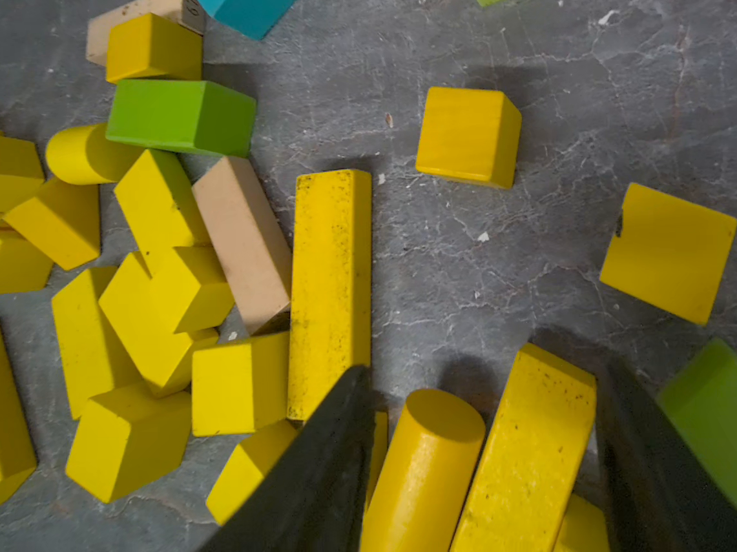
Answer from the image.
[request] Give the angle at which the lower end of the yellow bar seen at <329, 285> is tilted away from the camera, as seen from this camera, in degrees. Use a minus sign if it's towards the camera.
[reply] 5
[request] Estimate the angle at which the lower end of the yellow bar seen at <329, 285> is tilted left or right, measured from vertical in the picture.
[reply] 4 deg left.
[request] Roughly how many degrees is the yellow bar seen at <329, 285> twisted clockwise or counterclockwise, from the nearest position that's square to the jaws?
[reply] 0 deg.
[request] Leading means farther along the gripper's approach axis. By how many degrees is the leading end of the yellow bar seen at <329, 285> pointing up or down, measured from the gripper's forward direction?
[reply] 53 deg up.
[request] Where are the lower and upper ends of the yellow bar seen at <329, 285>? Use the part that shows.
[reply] <320, 418> and <337, 168>
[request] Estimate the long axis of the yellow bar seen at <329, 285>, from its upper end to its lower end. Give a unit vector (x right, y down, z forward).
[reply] x=-0.02, y=1.00, z=0.07
